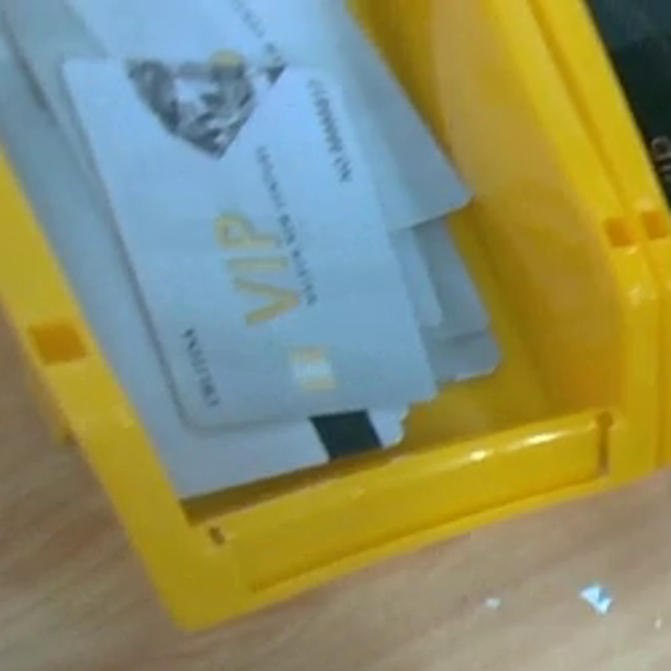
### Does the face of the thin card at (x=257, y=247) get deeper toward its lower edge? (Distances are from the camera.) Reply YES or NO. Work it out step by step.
Normal (right, down, forward): x=0.11, y=-0.24, z=-0.96
Result: NO

